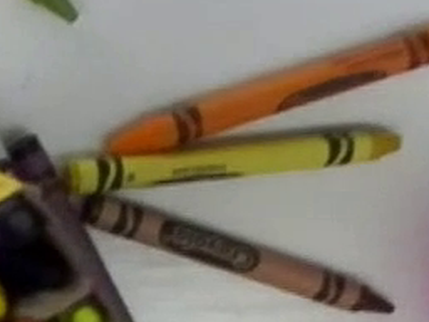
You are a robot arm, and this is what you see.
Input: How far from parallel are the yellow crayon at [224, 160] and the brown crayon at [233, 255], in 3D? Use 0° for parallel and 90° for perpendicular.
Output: 24 deg
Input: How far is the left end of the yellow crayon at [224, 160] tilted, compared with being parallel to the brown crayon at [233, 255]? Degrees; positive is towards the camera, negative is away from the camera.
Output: -2
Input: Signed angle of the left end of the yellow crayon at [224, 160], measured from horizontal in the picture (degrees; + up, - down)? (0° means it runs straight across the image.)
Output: -6
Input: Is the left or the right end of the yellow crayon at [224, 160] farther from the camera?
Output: The right end
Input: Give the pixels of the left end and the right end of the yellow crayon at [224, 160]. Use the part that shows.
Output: [64, 178] and [399, 141]
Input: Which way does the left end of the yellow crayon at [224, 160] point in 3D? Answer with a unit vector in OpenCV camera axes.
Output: x=-0.92, y=0.07, z=-0.37
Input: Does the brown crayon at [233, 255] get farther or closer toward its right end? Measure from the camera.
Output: Farther
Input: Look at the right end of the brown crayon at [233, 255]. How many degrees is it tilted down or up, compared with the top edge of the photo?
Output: Down by 19 deg
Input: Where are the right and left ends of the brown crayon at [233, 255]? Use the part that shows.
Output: [394, 308] and [84, 205]
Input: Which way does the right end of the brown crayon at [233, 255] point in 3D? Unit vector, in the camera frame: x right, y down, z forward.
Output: x=0.85, y=0.34, z=0.41
